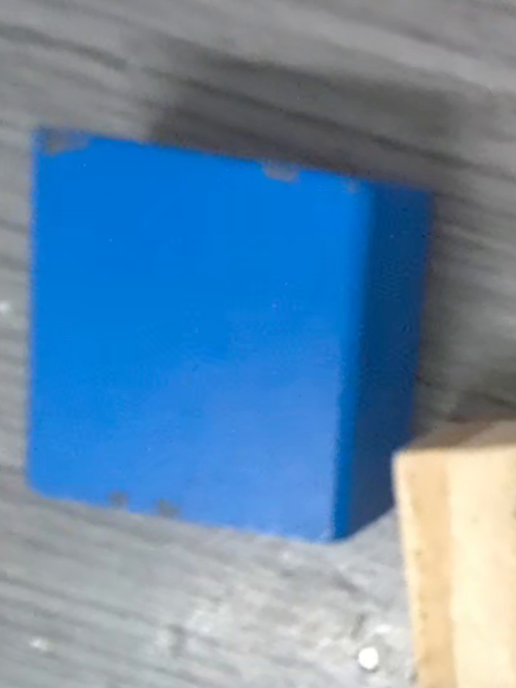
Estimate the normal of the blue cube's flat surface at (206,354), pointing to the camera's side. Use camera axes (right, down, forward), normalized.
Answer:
x=-0.50, y=0.12, z=-0.86
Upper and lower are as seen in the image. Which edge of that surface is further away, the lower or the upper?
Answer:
Lower
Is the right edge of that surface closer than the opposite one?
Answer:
Yes
